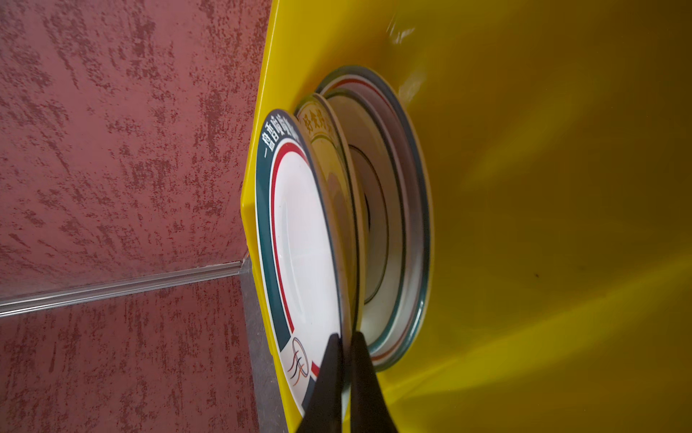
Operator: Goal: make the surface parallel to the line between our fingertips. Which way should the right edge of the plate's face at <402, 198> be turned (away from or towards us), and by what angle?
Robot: Turn it away from us by 62 degrees
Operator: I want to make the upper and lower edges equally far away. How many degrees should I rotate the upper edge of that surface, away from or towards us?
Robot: Turn it away from us by 2 degrees
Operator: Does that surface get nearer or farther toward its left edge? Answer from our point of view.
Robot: Farther
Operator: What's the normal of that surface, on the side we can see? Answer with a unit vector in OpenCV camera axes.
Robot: x=-0.87, y=0.06, z=-0.49
